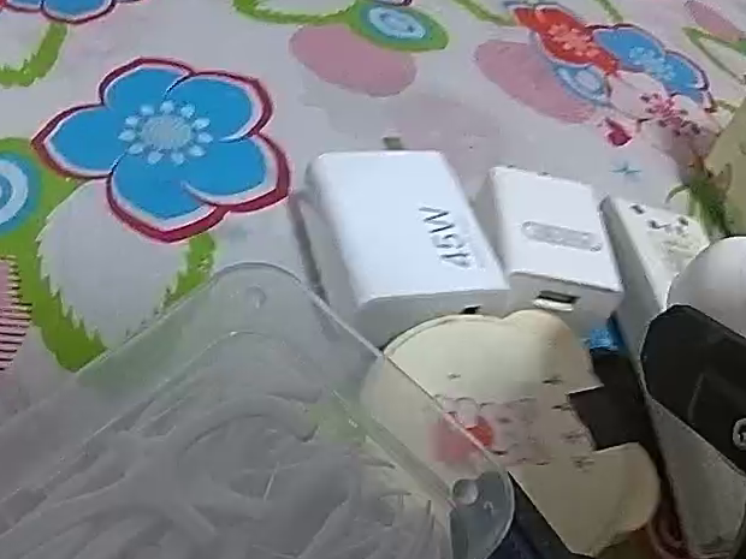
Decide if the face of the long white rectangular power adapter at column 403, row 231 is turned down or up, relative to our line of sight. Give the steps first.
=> Normal (right, down, forward): (0.20, -0.64, -0.74)
Result: up
